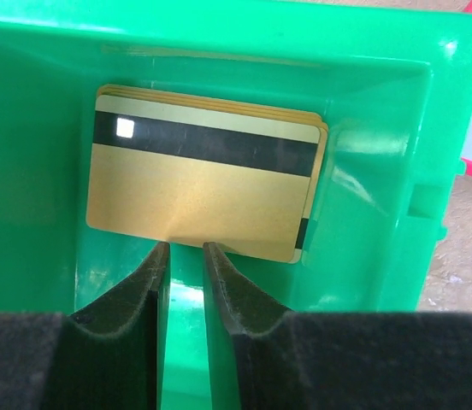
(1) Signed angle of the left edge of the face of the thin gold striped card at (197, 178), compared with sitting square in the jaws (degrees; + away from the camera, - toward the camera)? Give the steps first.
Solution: Normal (right, down, forward): (0.00, 0.30, -0.95)
Line between the fingertips: (0.99, 0.00, 0.12)
Result: 7
